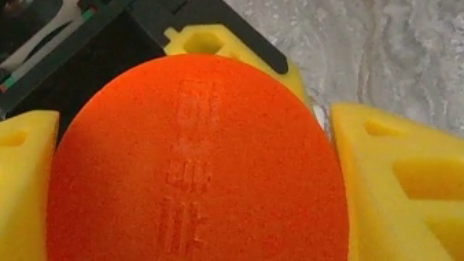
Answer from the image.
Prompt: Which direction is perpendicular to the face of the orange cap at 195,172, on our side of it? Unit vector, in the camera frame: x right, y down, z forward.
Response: x=0.00, y=-0.24, z=-0.97

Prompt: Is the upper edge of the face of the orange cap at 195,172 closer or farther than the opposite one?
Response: farther

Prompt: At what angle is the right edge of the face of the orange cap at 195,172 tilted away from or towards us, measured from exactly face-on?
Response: towards us by 4°

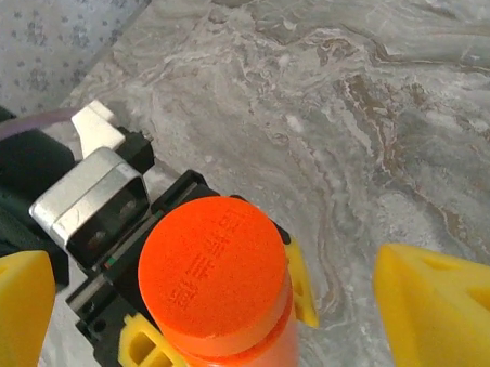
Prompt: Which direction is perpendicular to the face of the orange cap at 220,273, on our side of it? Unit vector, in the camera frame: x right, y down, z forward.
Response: x=-0.09, y=-0.51, z=-0.85

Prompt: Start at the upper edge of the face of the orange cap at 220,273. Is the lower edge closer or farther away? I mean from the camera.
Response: closer

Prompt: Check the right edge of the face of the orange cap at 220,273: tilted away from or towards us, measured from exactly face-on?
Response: towards us

